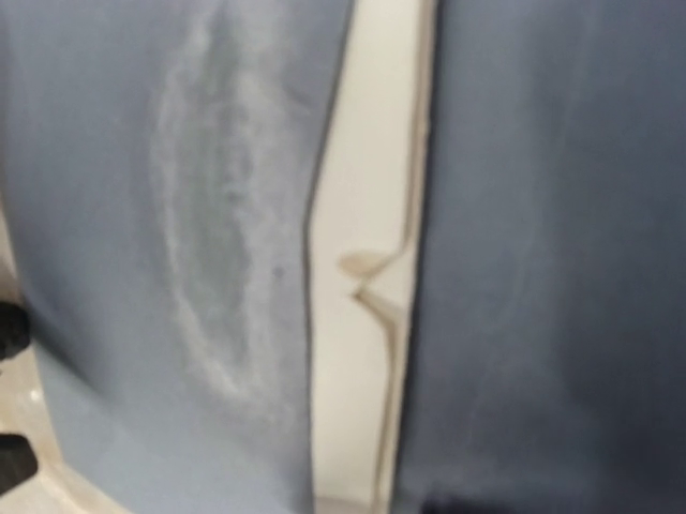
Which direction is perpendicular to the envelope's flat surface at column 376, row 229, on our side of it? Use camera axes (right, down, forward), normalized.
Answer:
(-0.42, 0.38, -0.82)
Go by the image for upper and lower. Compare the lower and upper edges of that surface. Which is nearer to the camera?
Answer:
upper
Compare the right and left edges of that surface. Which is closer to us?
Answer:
right
